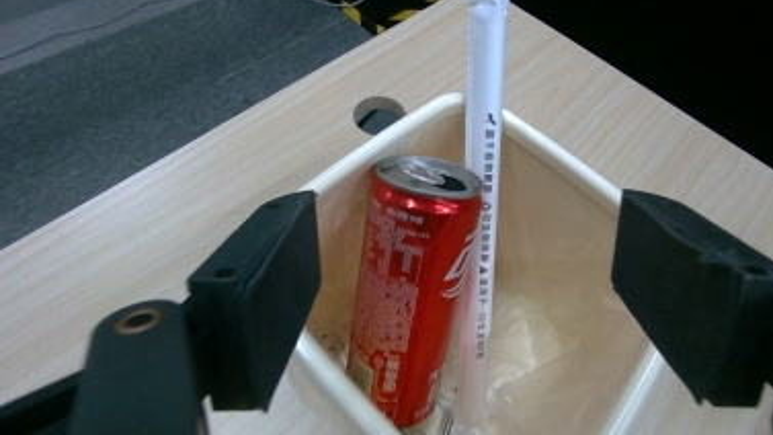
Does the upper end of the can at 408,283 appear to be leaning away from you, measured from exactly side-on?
No.
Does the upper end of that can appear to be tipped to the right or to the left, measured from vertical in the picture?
To the right.
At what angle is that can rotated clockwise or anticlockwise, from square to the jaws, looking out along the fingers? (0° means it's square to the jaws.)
10 deg clockwise.
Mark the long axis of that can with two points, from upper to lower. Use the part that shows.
430,157 and 383,425
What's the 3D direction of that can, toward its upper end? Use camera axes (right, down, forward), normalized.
[0.13, -0.91, -0.38]
